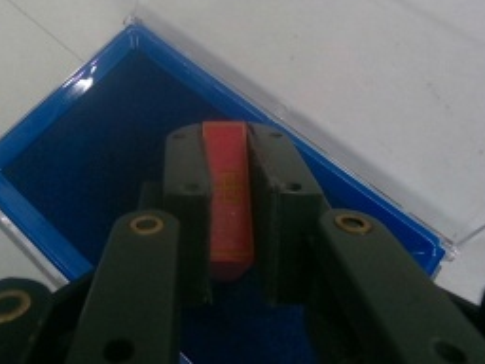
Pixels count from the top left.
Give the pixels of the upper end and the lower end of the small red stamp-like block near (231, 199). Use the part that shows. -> (226, 120) and (236, 281)
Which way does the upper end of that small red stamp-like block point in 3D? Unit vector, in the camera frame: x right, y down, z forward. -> x=-0.07, y=-0.92, z=0.39
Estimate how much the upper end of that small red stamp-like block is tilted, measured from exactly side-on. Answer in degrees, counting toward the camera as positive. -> -22
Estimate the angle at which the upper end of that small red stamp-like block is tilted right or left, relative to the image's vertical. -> Left by 4°
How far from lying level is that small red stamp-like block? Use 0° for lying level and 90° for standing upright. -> 5°
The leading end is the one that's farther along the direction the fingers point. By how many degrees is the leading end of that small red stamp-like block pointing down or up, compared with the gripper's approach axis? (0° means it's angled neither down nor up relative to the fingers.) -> Up by 43°
